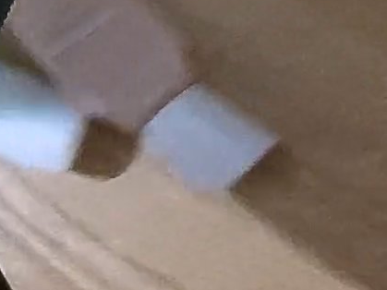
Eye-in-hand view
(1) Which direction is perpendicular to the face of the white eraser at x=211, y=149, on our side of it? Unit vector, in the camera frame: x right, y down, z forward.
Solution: (-0.04, 0.09, -1.00)
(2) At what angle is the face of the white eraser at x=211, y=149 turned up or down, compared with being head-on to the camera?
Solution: Down by 5°.
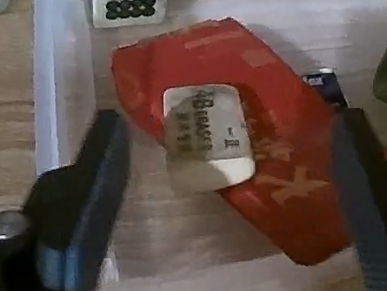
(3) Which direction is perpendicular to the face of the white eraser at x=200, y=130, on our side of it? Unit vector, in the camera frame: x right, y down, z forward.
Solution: (-0.05, -0.73, -0.68)
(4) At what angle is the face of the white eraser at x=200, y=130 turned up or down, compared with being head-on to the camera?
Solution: Up by 49°.
